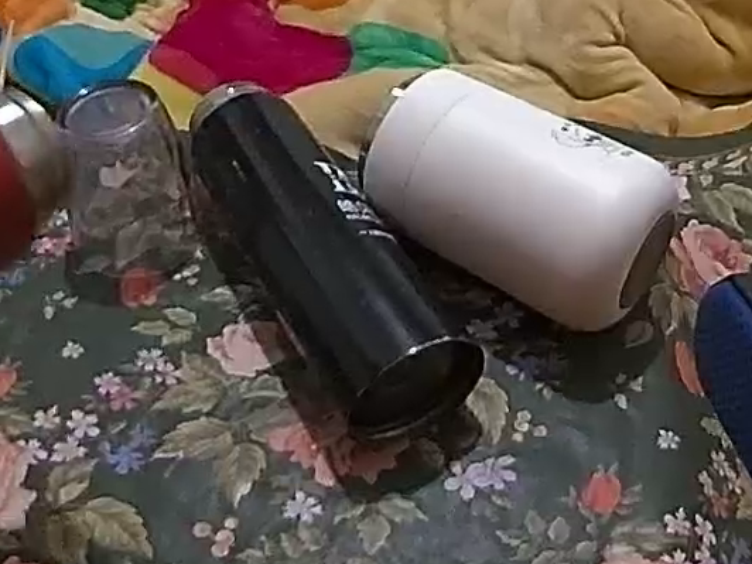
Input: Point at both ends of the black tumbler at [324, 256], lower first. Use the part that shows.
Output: [435, 421] and [216, 88]
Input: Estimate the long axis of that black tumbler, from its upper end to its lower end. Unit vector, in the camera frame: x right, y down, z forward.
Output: [0.46, 0.66, -0.59]
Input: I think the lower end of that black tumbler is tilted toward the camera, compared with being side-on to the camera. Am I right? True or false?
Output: True
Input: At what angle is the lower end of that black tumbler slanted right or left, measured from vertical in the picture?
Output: 33 degrees right
